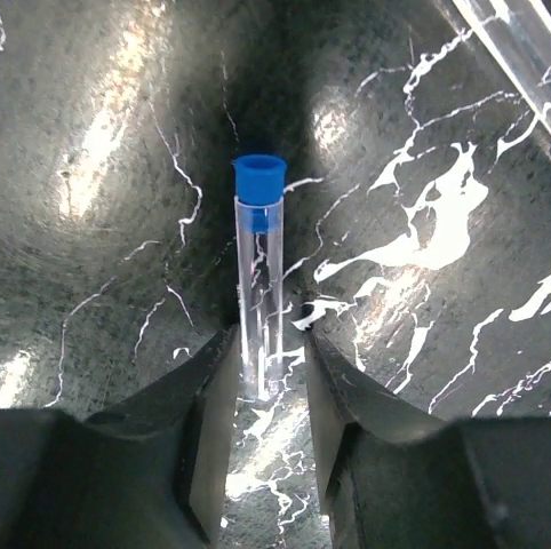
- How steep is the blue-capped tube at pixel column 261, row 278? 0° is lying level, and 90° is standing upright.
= 9 deg.
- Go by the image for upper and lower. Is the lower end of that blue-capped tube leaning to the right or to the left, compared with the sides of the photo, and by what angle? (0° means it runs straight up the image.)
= To the right by 1 deg.
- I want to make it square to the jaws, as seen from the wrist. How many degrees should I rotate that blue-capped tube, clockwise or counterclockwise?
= 0 deg.
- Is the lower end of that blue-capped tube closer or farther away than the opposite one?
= Farther away.
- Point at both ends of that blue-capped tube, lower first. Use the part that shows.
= column 262, row 400 and column 259, row 154
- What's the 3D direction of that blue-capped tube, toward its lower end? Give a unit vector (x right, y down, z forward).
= [-0.01, 0.76, 0.65]
